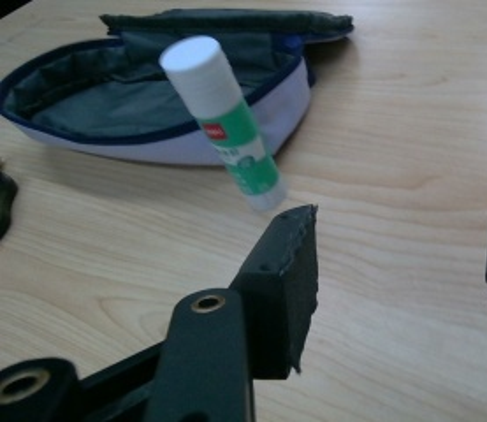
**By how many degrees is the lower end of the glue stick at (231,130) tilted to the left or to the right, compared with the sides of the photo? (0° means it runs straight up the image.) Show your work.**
Ends: lower (274,207); upper (181,41)
Result: Right by 29 degrees.

